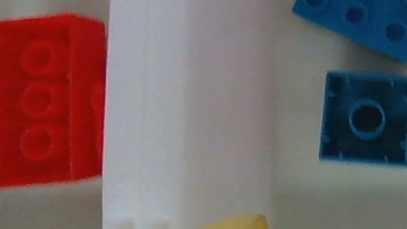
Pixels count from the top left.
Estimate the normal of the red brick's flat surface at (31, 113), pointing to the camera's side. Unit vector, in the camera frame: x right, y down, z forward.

(-0.41, 0.04, -0.91)

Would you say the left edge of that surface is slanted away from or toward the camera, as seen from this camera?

away

